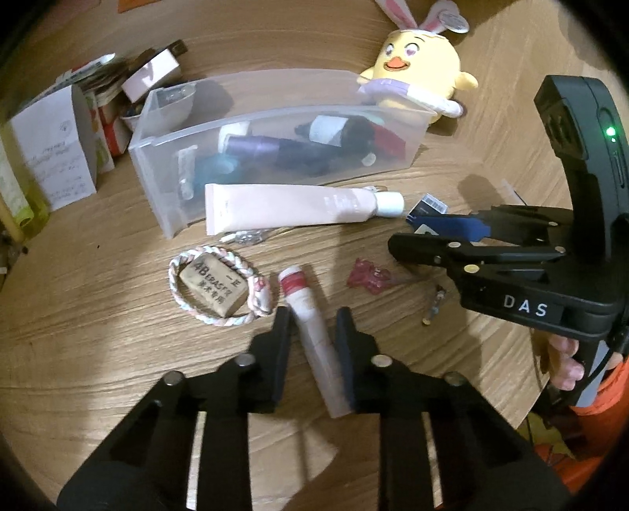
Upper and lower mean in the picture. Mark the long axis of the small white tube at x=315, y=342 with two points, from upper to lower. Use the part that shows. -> x=290, y=267 and x=343, y=415
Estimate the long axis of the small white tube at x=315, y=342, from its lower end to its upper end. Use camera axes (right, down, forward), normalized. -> (-0.32, -0.80, 0.51)
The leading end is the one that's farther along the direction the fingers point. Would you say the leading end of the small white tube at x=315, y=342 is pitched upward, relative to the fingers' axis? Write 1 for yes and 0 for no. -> 1
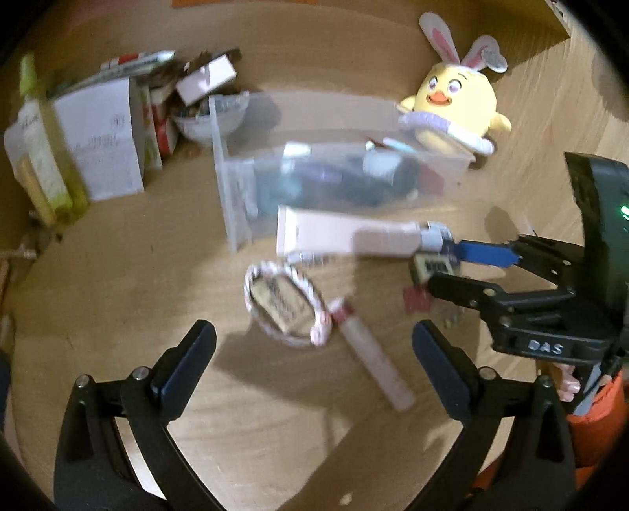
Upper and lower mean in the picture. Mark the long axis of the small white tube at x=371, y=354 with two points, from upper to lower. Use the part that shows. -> x=333, y=300 and x=409, y=408
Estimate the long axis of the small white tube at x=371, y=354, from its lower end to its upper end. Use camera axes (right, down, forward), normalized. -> (-0.52, -0.72, 0.46)
